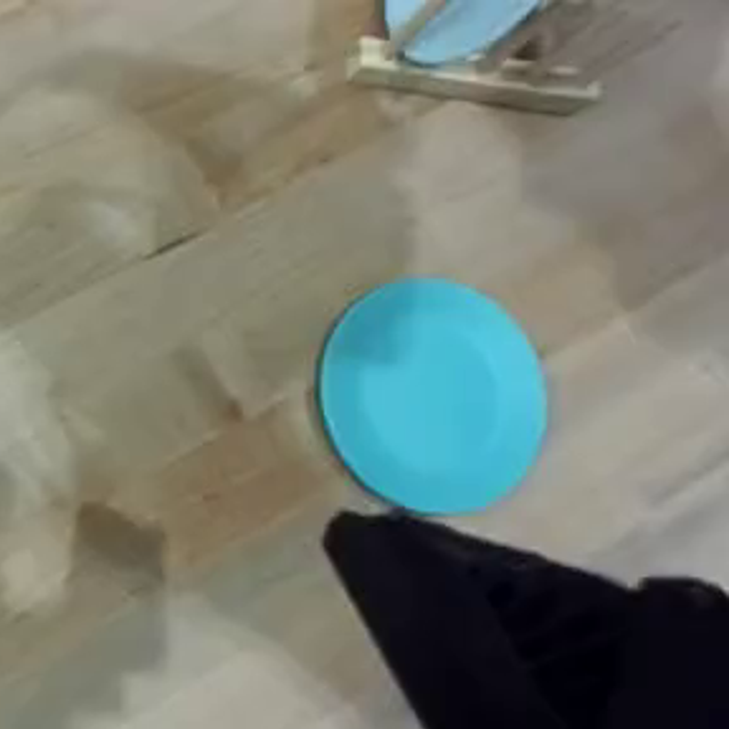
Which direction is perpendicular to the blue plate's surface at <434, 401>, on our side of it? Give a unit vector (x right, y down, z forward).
[0.52, -0.22, -0.83]
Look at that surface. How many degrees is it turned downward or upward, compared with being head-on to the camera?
13 degrees up
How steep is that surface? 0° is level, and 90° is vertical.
1 degree
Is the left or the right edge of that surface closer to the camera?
Left
